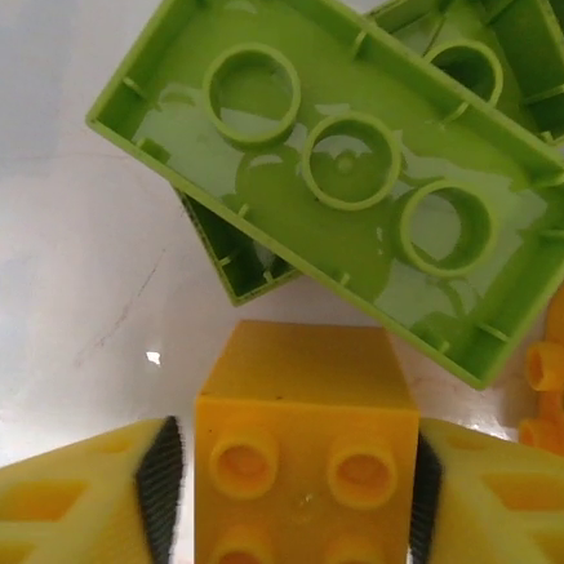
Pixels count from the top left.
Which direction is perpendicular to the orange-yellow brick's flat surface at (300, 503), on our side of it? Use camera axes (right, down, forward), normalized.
(-0.04, 0.18, -0.98)

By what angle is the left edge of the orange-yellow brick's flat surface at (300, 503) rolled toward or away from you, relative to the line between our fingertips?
Away by 2°

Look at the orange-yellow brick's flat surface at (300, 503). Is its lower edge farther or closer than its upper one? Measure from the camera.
Farther

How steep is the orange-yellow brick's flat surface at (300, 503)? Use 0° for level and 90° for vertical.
2°

